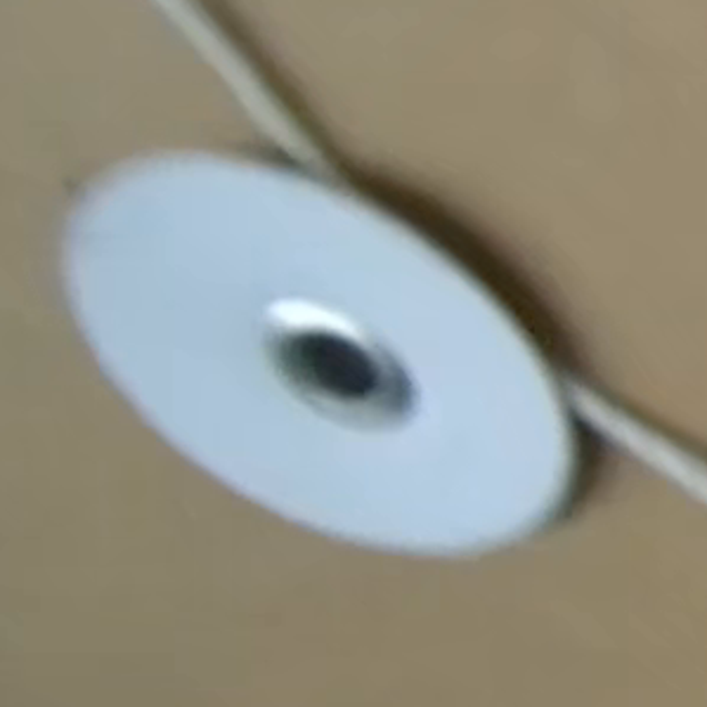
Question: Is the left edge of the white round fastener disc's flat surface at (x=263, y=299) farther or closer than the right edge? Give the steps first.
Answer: Normal (right, down, forward): (-0.62, 0.55, -0.55)
Result: farther

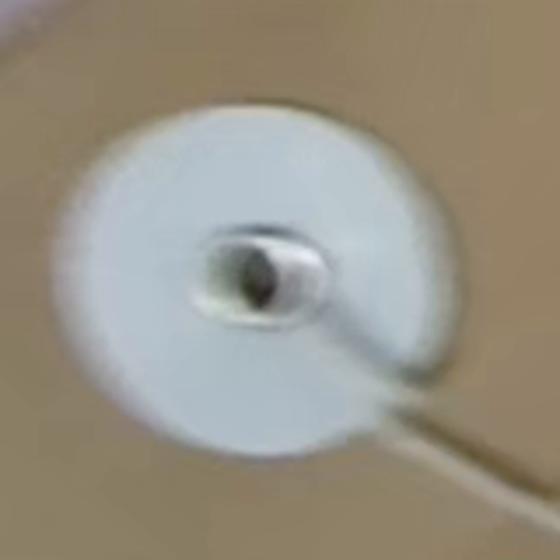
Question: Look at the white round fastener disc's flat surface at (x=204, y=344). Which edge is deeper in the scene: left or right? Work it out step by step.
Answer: Normal (right, down, forward): (-0.47, 0.48, -0.74)
Result: left

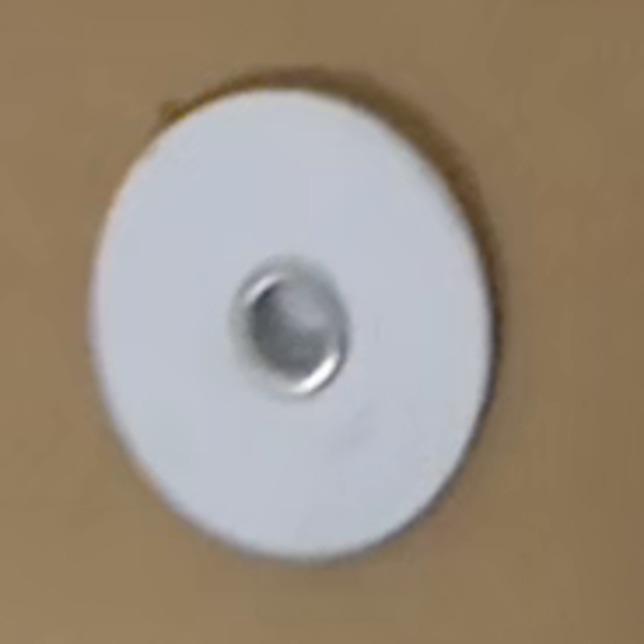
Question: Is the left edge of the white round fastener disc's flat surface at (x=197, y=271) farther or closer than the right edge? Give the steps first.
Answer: Normal (right, down, forward): (-0.43, 0.14, -0.89)
Result: farther

